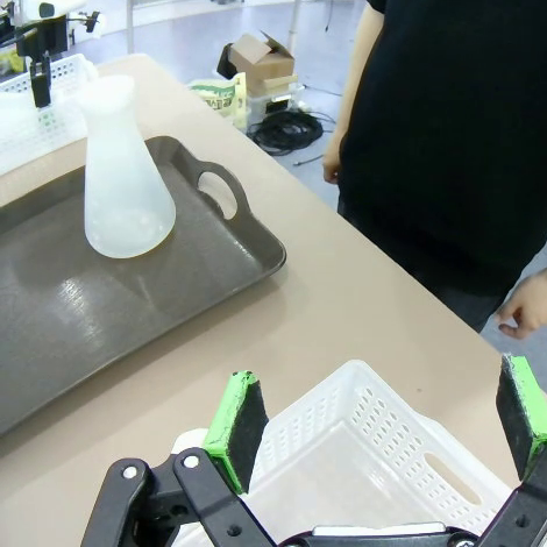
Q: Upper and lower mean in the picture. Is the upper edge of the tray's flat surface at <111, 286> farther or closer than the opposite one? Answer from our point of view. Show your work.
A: Normal (right, down, forward): [0.01, -0.64, -0.77]
Result: Farther
